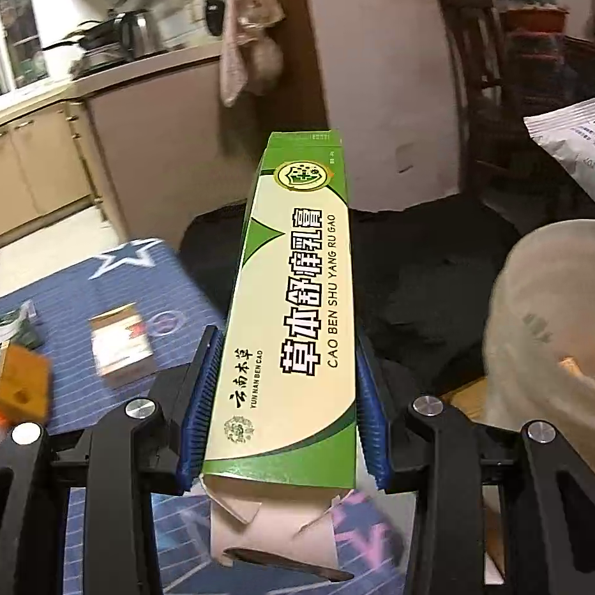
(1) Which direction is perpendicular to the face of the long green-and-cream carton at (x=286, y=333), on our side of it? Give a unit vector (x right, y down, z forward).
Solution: x=0.03, y=-0.61, z=-0.79
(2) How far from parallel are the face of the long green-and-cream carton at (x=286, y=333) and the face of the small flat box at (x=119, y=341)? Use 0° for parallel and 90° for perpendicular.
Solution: 13 degrees
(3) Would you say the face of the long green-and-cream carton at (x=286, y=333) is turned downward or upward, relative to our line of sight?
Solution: up
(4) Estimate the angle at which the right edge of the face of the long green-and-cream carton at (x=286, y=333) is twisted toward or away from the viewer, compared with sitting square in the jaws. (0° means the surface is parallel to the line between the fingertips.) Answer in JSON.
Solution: {"direction": "toward", "degrees": 1}
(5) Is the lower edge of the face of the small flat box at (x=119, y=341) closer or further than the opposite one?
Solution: closer
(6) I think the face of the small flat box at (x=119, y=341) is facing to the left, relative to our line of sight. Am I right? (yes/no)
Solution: yes
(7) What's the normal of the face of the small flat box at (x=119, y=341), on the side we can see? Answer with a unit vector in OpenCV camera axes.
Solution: x=-0.12, y=-0.73, z=-0.67
